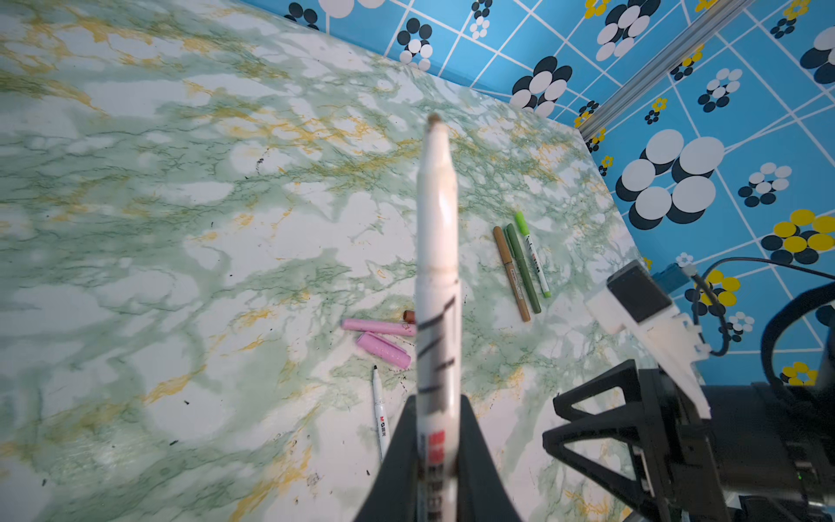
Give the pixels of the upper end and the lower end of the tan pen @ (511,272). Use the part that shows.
(496,226) and (527,321)
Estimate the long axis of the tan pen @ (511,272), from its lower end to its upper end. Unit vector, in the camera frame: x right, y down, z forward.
x=-0.22, y=-0.93, z=0.31
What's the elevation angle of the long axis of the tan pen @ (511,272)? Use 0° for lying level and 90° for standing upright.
1°.
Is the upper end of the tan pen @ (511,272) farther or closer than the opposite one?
Farther.
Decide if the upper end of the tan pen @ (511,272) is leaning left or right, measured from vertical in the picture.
Left.
